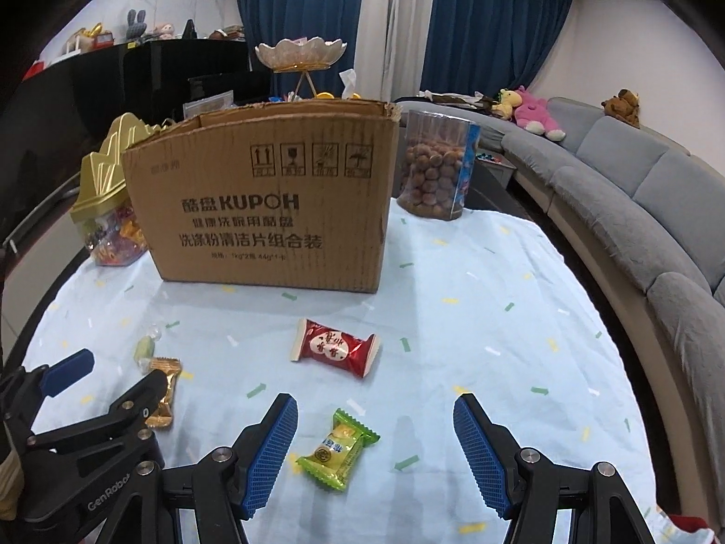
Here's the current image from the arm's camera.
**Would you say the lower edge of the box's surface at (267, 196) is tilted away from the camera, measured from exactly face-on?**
Yes.

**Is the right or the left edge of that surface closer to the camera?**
The right edge.

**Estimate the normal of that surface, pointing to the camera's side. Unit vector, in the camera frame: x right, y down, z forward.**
(-0.07, 0.64, -0.77)

